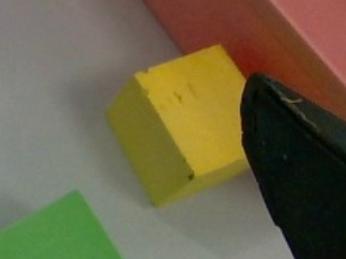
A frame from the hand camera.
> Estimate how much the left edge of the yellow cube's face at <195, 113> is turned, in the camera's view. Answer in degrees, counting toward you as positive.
26
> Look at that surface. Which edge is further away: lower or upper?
the upper edge
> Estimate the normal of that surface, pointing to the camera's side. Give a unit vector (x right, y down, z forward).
[0.39, -0.38, -0.84]
